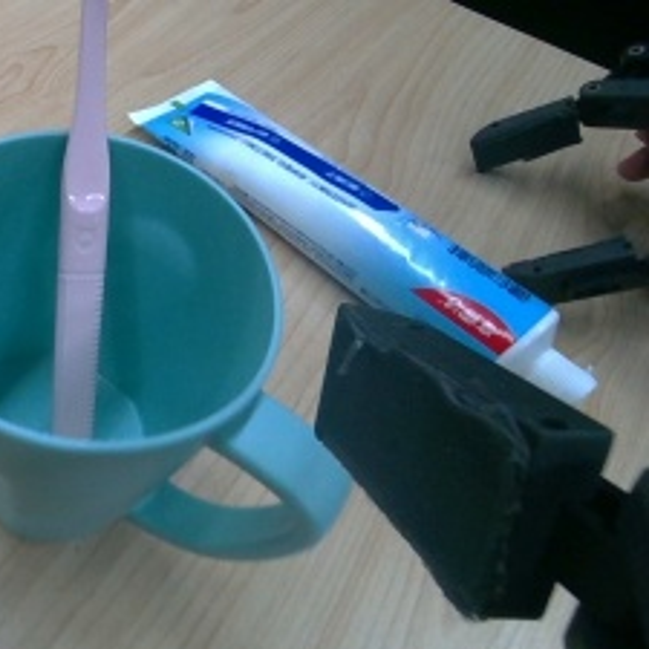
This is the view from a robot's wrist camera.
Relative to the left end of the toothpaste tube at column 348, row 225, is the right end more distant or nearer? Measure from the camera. nearer
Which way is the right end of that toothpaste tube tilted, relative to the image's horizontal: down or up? down
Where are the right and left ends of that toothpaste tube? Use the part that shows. column 589, row 393 and column 150, row 87
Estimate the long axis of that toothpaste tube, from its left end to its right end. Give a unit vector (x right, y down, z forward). x=0.73, y=0.65, z=-0.20
